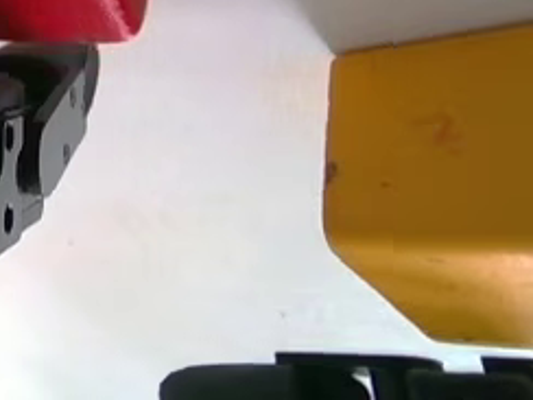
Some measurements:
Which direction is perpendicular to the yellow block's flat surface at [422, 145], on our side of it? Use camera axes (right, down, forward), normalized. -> (-0.48, -0.42, -0.77)
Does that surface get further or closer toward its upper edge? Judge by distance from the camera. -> Further
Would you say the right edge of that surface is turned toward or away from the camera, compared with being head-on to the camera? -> Toward
